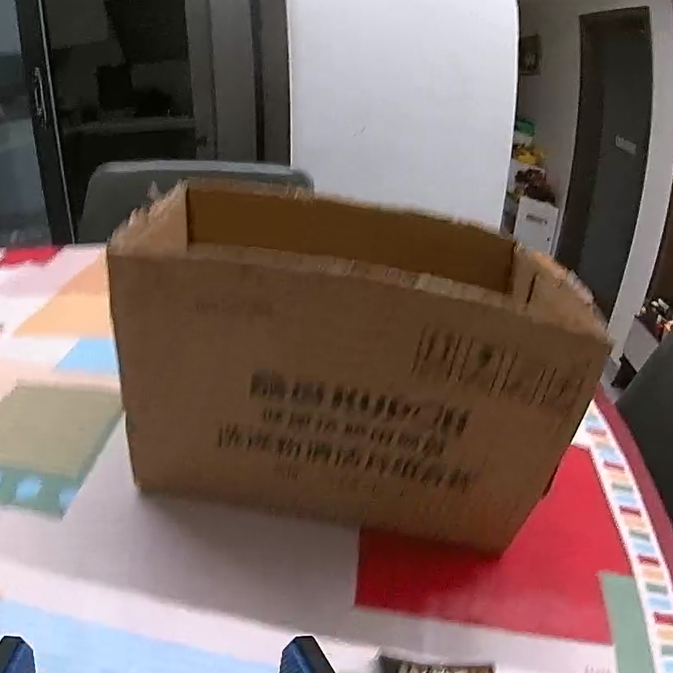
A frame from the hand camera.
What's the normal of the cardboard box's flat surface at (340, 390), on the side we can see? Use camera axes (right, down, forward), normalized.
[-0.04, 0.47, -0.88]
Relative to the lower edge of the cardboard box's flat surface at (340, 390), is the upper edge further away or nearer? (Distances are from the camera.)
nearer
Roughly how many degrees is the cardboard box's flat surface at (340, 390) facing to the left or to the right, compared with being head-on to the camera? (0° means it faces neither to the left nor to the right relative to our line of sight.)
left by 3 degrees
